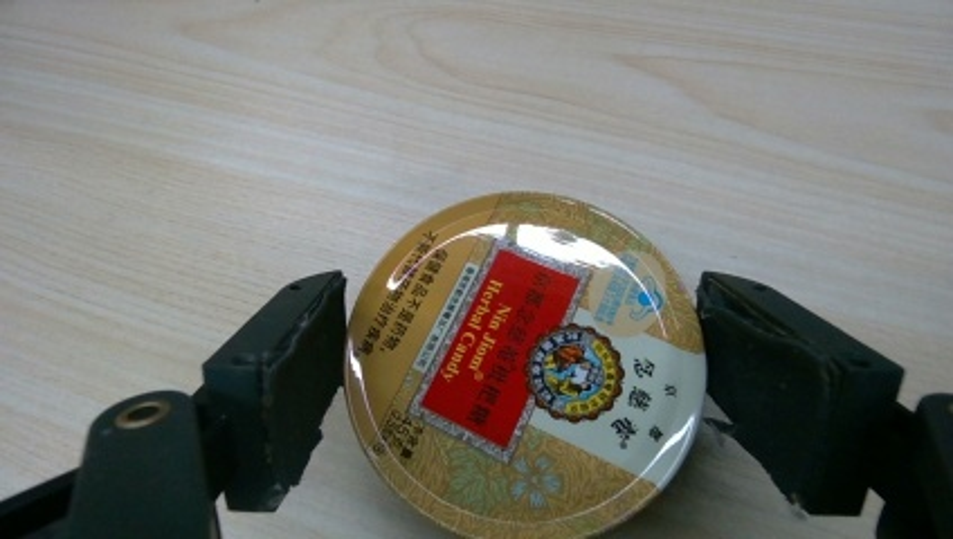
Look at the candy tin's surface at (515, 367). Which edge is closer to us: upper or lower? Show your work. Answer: Normal (right, down, forward): x=-0.09, y=-0.41, z=-0.91
Result: lower
